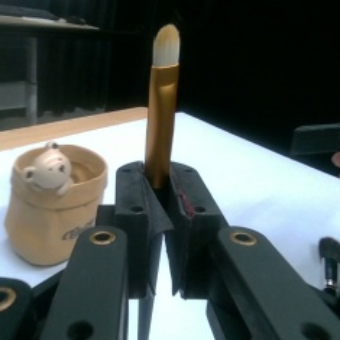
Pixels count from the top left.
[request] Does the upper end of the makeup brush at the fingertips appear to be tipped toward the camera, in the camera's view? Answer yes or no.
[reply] yes
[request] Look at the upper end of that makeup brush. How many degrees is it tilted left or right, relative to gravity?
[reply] left by 8°
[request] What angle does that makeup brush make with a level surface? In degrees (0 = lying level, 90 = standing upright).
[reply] 78°
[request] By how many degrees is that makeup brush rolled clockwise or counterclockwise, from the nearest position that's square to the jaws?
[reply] clockwise by 3°
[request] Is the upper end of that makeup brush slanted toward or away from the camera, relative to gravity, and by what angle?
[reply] away from the camera by 9°
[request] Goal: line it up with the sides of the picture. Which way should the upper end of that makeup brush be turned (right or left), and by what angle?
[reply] turn it left by 5°
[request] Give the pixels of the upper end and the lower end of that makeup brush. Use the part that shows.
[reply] <169, 25> and <155, 187>
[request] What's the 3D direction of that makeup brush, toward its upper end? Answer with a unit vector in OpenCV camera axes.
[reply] x=0.10, y=-0.94, z=-0.32
